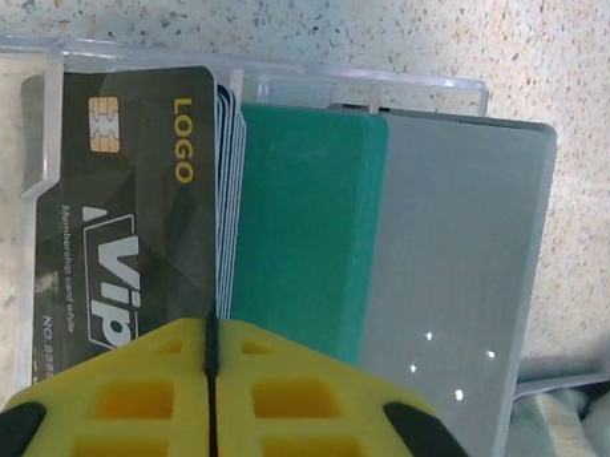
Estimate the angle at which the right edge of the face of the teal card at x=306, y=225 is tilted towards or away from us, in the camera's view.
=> towards us by 21°
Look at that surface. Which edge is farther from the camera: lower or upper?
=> the lower edge
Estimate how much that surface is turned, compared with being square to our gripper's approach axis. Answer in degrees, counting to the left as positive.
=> 32
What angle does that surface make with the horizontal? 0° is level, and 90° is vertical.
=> 65°
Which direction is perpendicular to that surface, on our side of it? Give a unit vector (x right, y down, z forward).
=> (-0.35, 0.22, -0.91)
